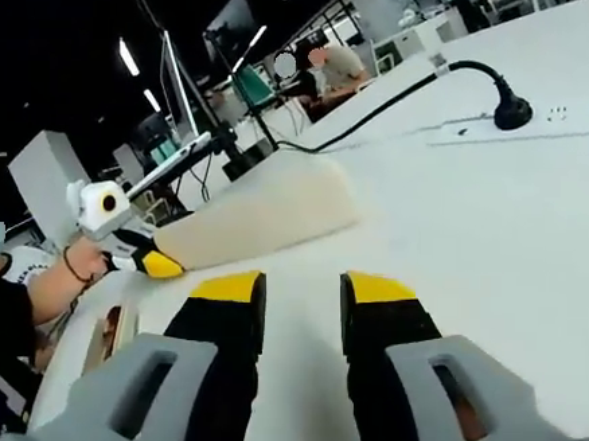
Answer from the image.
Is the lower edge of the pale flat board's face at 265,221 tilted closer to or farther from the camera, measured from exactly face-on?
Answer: Farther from the camera.
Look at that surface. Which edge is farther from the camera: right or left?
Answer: The left edge.
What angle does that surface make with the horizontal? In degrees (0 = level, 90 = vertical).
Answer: 83 degrees.
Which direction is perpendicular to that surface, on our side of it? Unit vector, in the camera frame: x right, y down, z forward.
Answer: [-0.29, 0.48, -0.83]
